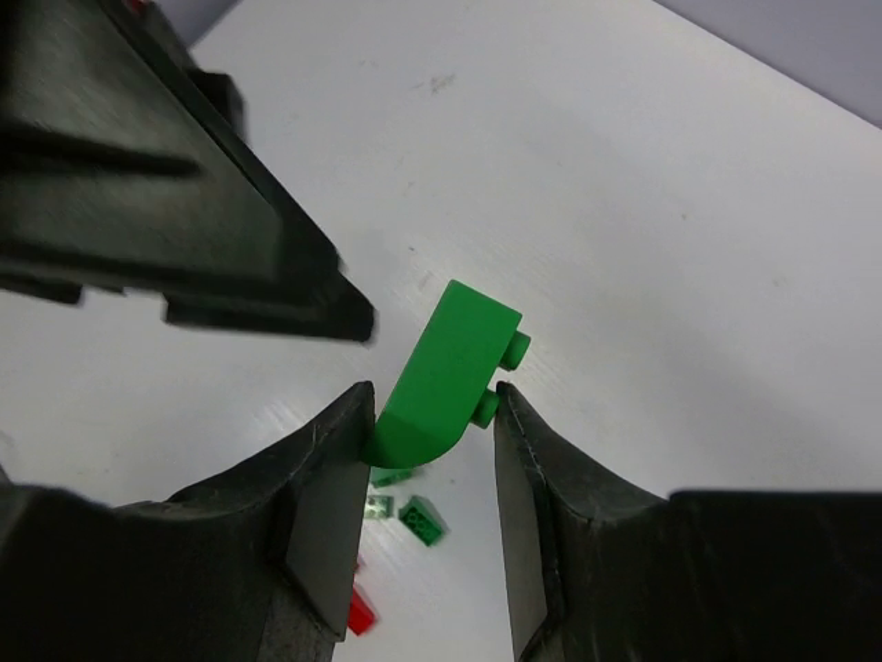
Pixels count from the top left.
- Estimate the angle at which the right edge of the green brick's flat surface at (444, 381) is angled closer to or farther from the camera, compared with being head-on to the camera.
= closer by 4 degrees
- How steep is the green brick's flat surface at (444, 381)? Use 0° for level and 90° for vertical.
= 11 degrees
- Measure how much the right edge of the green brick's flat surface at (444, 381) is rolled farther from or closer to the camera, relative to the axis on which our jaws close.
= closer by 2 degrees
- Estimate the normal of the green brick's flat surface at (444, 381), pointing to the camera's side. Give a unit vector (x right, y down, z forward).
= x=-0.07, y=-0.11, z=-0.99
